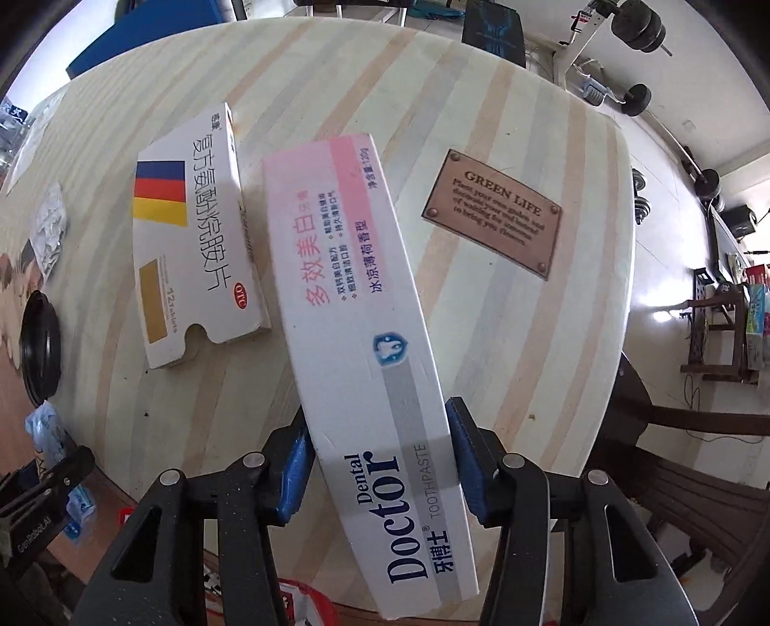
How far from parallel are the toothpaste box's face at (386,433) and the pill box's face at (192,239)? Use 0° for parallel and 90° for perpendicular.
3 deg
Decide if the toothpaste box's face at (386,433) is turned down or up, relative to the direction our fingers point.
up
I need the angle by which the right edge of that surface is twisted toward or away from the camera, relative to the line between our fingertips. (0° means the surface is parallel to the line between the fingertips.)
toward the camera by 1 deg
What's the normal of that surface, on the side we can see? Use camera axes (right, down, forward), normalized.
(0.00, -0.15, -0.99)
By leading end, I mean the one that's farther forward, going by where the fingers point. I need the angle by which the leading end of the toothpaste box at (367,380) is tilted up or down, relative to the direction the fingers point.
up by 70 deg
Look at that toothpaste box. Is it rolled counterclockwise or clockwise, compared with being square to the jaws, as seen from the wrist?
counterclockwise
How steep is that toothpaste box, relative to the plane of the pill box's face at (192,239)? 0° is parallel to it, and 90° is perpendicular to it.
2 deg
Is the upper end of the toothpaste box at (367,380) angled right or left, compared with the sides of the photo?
left
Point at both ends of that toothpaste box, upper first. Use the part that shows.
(317,139) and (429,613)
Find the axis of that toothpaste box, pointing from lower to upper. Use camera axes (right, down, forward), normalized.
(-0.23, -0.96, 0.13)
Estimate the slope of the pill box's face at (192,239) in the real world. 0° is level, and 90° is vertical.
1 deg
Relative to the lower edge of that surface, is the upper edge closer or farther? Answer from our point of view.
farther
